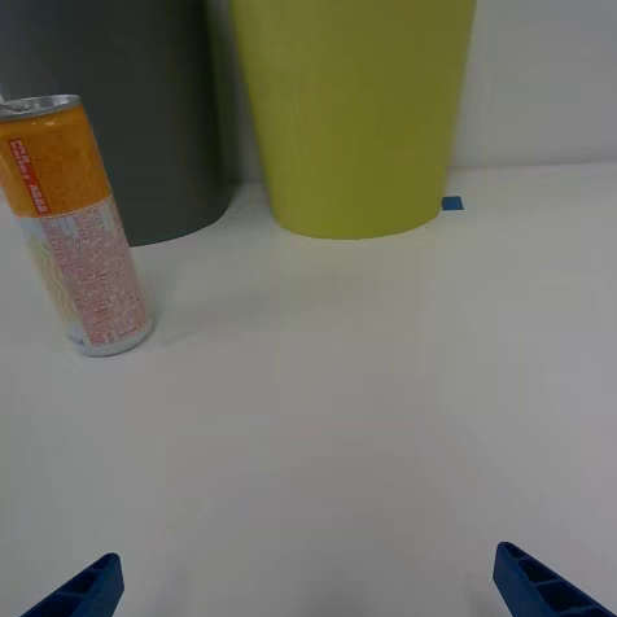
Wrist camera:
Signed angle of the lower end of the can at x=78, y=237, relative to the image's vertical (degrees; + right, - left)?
17
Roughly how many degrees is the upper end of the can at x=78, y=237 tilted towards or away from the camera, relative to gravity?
Towards the camera by 1°
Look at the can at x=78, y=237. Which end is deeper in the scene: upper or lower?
The lower end
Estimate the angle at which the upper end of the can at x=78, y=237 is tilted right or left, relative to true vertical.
Right by 3°
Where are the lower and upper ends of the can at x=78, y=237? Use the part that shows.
x=113, y=354 and x=36, y=96
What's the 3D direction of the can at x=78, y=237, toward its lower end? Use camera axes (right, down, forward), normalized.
[0.01, 0.88, 0.47]
